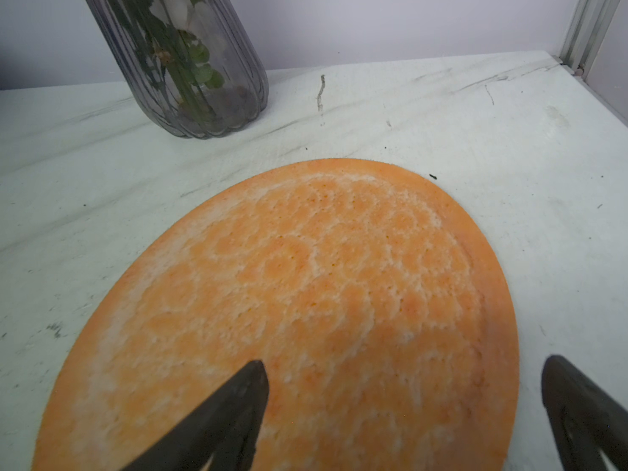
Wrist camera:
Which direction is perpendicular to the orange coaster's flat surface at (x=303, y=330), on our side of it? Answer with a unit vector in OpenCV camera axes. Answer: x=-0.21, y=-0.60, z=-0.77
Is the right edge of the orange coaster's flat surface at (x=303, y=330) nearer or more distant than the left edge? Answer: Nearer.
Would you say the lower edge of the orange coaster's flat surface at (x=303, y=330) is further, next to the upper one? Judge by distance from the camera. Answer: No.
